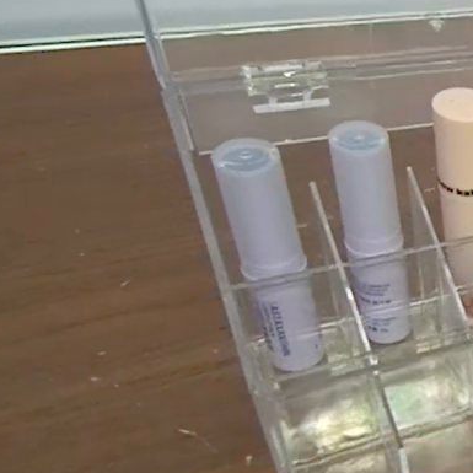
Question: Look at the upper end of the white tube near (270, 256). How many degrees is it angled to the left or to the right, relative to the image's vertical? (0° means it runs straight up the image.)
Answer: to the left by 15 degrees

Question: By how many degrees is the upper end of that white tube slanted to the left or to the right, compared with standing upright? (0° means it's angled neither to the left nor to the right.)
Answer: to the left by 1 degree

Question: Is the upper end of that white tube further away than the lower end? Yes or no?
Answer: no

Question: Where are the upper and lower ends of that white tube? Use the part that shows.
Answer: (238, 137) and (300, 370)

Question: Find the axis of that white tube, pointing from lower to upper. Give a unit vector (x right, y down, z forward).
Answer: (-0.18, -0.78, -0.59)

